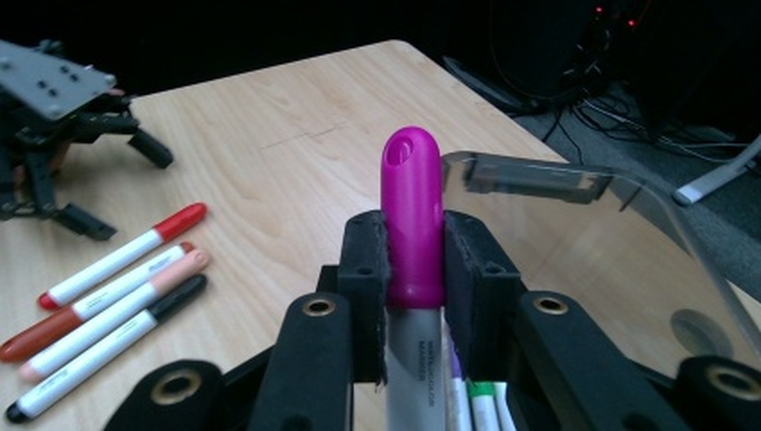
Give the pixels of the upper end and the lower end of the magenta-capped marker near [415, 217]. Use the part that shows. [413, 126] and [417, 308]
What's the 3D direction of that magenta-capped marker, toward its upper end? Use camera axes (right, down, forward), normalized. x=0.00, y=-0.96, z=0.29
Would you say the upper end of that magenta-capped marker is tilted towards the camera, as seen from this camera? No
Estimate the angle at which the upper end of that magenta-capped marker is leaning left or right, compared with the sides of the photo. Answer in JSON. {"direction": "left", "degrees": 1}
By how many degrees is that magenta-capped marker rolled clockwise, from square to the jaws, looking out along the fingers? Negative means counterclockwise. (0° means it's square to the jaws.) 0
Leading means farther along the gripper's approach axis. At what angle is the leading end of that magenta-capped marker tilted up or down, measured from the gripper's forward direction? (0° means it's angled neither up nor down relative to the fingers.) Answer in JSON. {"direction": "up", "degrees": 55}
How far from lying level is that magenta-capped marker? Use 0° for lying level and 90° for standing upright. 24°
